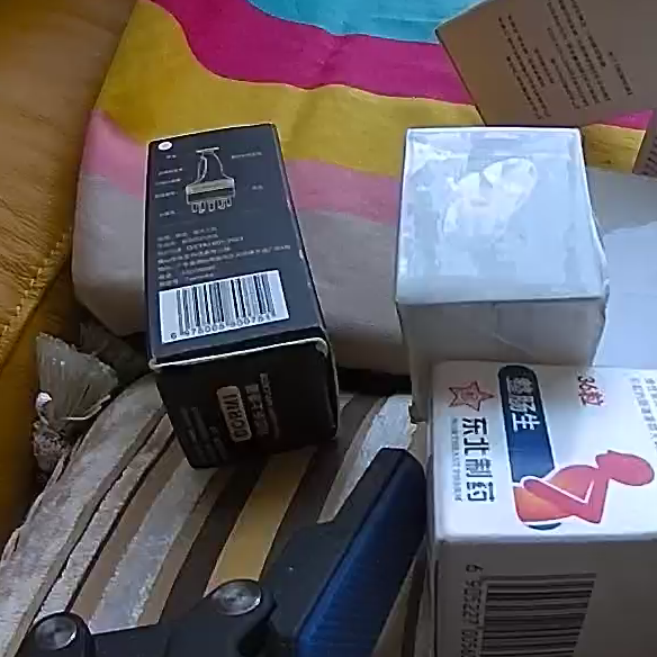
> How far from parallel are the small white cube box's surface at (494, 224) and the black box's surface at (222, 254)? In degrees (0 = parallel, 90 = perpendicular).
14 degrees
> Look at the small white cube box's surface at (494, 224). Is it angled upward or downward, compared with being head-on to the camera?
upward
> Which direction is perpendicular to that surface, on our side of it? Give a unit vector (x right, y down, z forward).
x=-0.22, y=-0.48, z=-0.85
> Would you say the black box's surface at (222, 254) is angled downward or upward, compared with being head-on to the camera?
upward
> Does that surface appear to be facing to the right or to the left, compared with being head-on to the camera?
to the left
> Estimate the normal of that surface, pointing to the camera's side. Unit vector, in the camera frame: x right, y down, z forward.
x=-0.09, y=-0.66, z=-0.74
